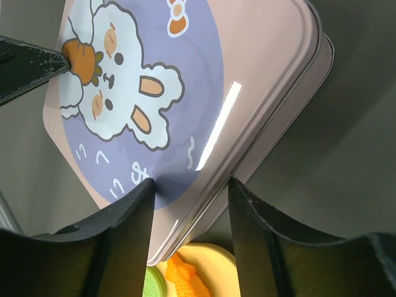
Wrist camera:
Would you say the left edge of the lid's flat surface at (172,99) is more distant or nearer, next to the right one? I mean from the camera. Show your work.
Normal (right, down, forward): (-0.60, 0.11, -0.79)
Result: more distant
